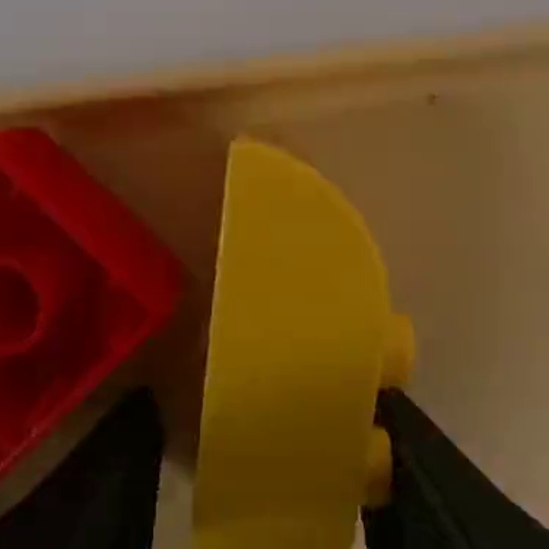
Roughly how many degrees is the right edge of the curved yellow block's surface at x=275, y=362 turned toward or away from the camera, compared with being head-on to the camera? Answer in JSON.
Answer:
{"direction": "away", "degrees": 5}
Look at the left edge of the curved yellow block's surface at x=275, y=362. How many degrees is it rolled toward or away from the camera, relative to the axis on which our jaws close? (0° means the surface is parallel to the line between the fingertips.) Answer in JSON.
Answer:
{"direction": "toward", "degrees": 4}
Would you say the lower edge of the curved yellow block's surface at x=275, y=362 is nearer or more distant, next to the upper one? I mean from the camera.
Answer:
More distant.
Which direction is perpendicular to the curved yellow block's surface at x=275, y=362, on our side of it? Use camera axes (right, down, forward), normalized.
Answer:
(0.09, 0.12, -0.99)
